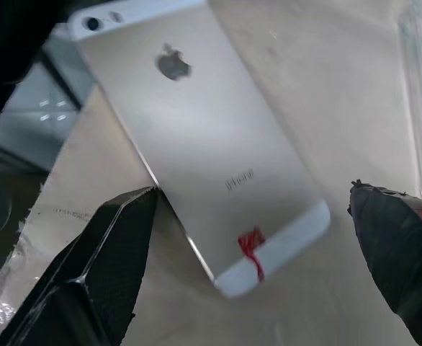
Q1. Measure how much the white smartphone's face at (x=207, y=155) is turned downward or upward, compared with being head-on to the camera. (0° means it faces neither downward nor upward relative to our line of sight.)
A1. 17° up.

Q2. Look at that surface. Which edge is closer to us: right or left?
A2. Left.

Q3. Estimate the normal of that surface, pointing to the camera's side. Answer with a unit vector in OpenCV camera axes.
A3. (0.22, -0.23, -0.95)

